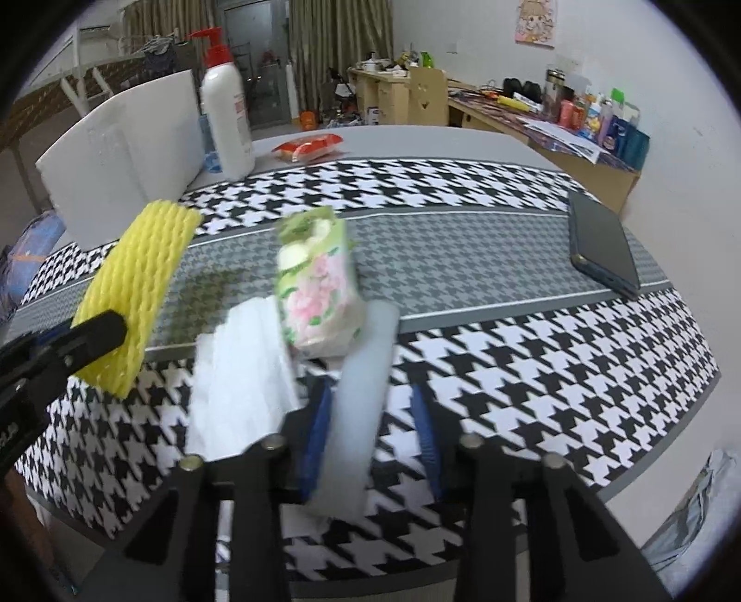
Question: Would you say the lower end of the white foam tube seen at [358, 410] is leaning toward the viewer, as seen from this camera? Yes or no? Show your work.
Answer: Ends: lower [331, 518]; upper [384, 300]
Axis, upper to lower (right, down, forward): [-0.21, 0.77, -0.60]
Result: Yes.

